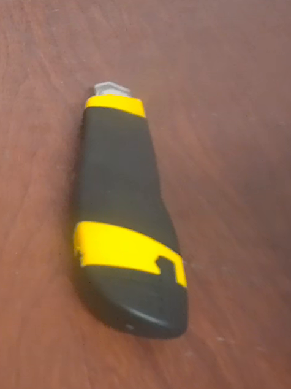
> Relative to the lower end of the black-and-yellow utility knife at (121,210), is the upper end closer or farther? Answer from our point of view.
farther
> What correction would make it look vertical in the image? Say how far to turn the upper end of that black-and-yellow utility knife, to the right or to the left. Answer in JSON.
{"turn": "right", "degrees": 5}
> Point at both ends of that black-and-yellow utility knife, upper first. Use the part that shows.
(109,80) and (133,338)
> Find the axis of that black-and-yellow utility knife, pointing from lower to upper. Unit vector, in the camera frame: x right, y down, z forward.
[-0.11, -0.69, 0.71]
